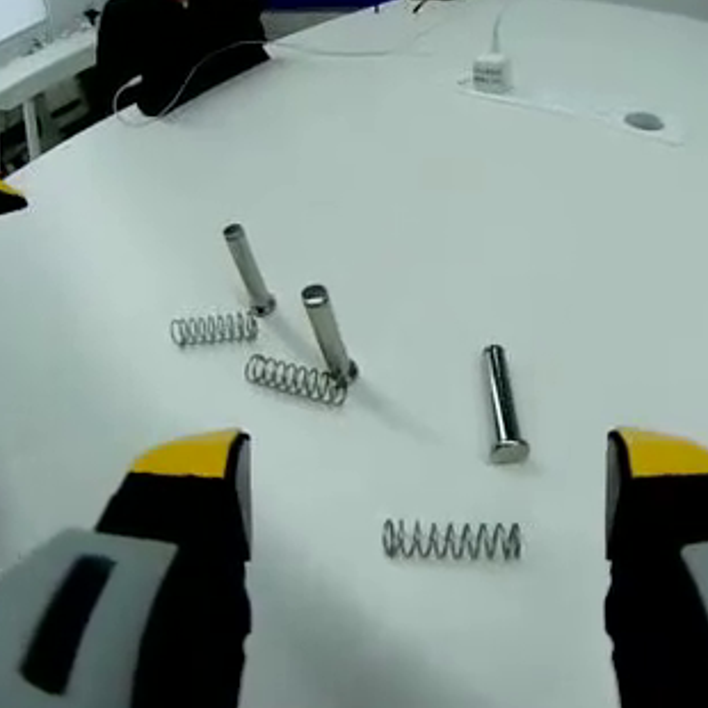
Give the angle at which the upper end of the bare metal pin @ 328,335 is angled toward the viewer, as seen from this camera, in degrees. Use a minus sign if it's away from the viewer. 47
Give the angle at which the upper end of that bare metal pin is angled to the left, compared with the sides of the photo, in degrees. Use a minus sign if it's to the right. 20
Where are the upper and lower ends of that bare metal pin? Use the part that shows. 310,285 and 347,385
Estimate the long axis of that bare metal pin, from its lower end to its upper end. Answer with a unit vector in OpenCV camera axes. [-0.20, -0.63, -0.75]
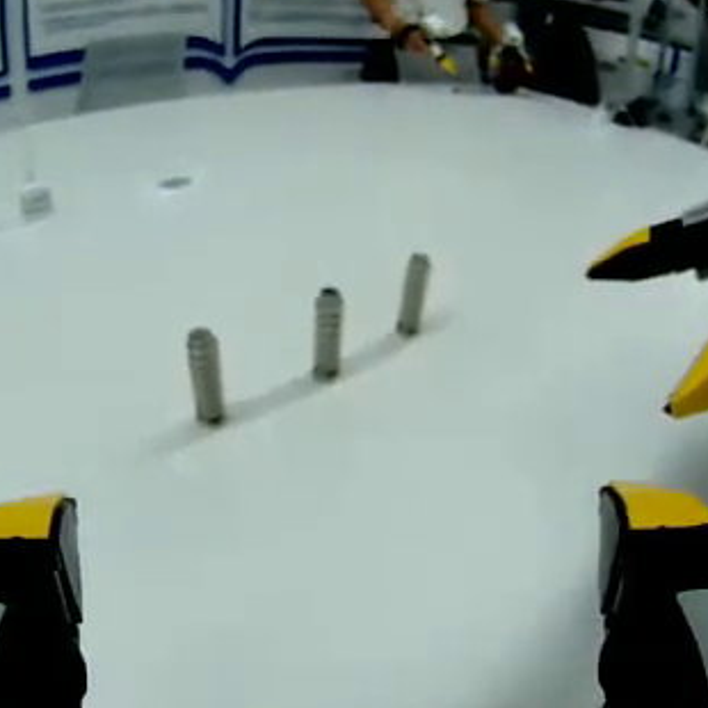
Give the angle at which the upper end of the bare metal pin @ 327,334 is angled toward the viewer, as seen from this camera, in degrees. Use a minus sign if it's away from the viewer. 38
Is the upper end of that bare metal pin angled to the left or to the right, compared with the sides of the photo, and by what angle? 3 degrees right.
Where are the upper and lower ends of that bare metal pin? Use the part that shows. 330,288 and 325,380
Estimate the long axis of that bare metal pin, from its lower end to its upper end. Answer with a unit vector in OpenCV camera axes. [0.07, -0.77, -0.63]
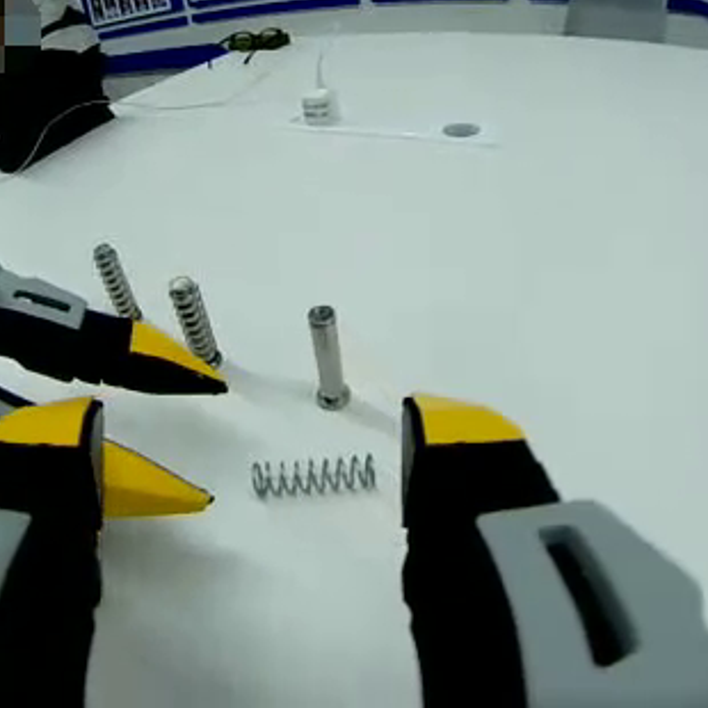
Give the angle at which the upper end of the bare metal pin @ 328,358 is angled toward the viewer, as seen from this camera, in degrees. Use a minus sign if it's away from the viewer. 47
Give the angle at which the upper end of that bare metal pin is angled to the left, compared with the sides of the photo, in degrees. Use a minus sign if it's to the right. 8
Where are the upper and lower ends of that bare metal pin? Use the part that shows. 320,306 and 335,409
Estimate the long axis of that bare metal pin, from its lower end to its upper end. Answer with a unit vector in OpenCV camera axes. [-0.08, -0.69, -0.72]
